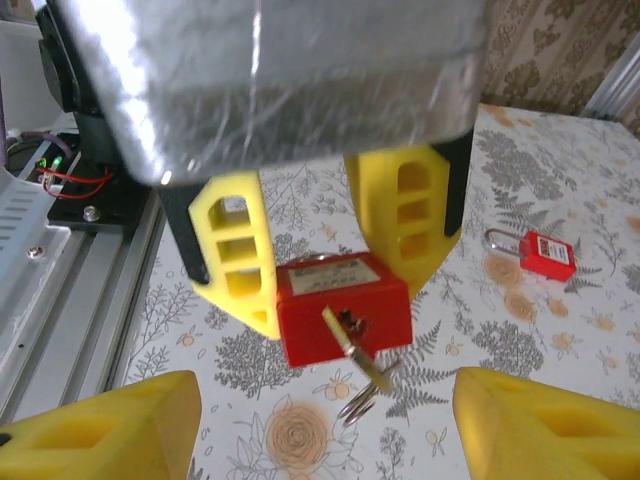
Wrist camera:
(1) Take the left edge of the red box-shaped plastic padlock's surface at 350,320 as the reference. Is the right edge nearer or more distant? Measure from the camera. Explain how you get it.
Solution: Normal (right, down, forward): [0.15, 0.15, -0.98]
Result: more distant
